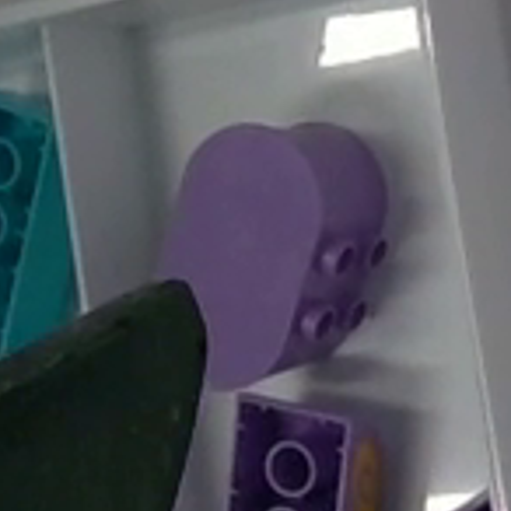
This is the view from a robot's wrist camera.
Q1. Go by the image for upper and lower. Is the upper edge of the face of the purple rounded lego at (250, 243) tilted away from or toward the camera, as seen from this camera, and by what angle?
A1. Toward by 6 deg

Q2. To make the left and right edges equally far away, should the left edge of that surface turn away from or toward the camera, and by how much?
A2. Turn it toward the camera by 31 deg

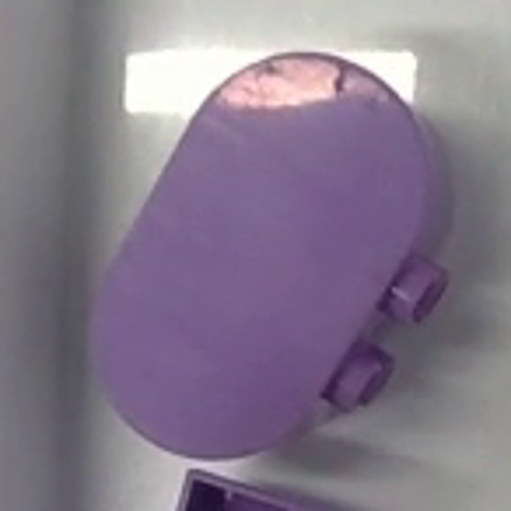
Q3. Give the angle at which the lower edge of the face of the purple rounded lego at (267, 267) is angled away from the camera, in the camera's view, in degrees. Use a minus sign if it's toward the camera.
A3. -1

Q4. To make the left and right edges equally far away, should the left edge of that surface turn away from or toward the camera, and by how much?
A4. Turn it toward the camera by 13 deg

